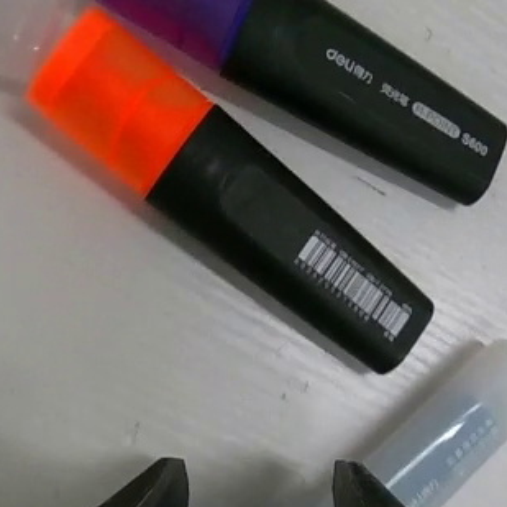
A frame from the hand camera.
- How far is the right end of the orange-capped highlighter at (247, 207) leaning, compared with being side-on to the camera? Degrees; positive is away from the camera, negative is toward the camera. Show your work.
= Ends: right (414, 345); left (53, 49)
Axis, left to right (right, down, forward): (0.78, 0.61, 0.13)
Result: 5
